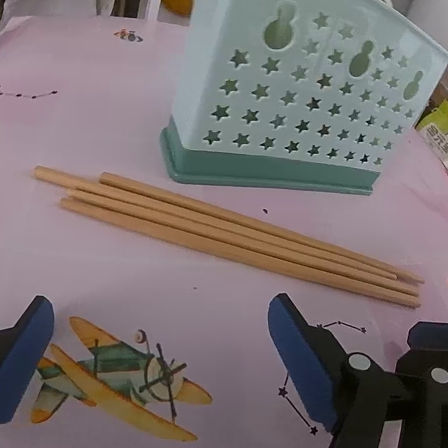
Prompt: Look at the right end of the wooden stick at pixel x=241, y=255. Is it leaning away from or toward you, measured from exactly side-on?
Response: Away from me.

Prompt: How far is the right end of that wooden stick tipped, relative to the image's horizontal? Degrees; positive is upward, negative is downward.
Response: -16

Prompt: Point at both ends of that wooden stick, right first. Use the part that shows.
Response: x=420, y=304 and x=59, y=202

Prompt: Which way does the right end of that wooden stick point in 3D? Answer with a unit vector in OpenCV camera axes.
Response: (0.94, 0.28, 0.18)

